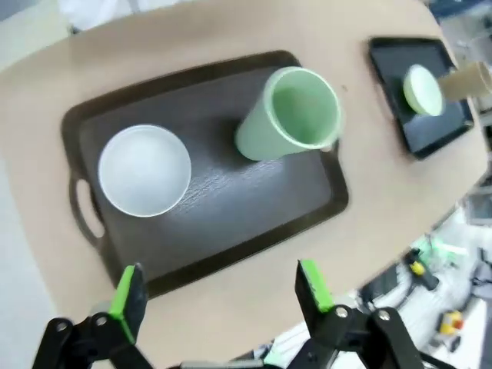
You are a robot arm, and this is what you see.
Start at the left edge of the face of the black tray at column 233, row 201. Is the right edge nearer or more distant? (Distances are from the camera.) more distant
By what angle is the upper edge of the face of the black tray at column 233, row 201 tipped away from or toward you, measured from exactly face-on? away by 2°
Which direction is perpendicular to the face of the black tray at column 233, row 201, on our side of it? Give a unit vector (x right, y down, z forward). [0.28, -0.08, -0.95]
